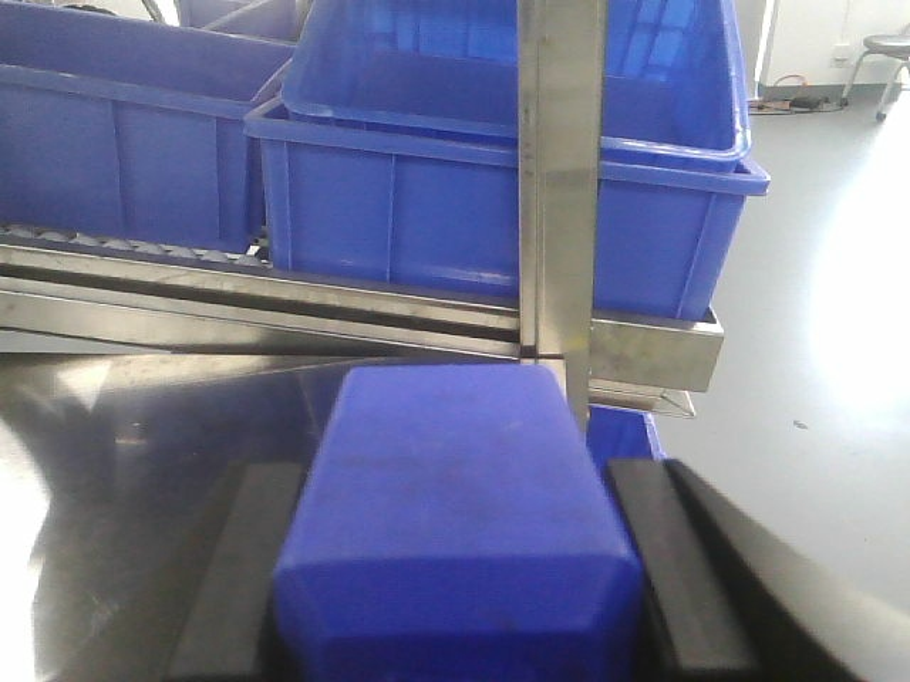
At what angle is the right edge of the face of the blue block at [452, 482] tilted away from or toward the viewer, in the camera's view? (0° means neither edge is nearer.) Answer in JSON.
{"direction": "toward", "degrees": 3}
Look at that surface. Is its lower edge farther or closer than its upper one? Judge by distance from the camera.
closer
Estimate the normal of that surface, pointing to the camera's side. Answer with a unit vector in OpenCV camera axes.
(-0.03, -0.92, -0.40)
